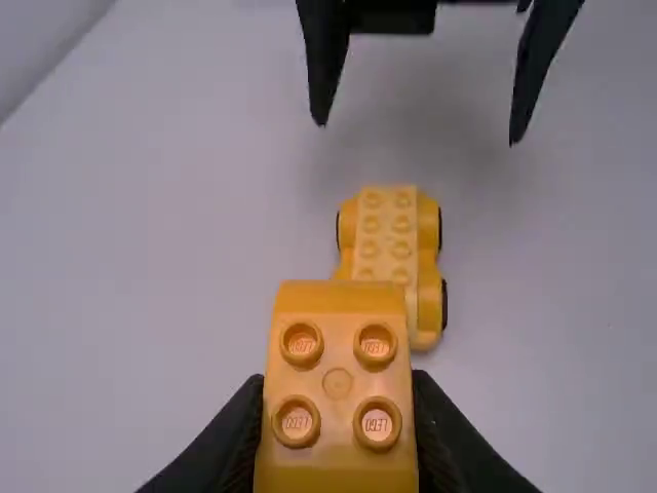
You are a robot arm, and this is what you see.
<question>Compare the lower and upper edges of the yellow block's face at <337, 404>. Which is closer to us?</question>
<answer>Lower.</answer>
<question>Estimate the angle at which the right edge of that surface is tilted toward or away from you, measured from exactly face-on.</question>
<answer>4 degrees toward.</answer>
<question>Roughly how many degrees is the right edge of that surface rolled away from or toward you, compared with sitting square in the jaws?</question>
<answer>3 degrees toward.</answer>
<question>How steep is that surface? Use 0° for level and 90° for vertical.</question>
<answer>5 degrees.</answer>
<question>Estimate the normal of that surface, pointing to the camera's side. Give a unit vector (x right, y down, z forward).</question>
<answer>x=-0.08, y=-0.53, z=-0.84</answer>
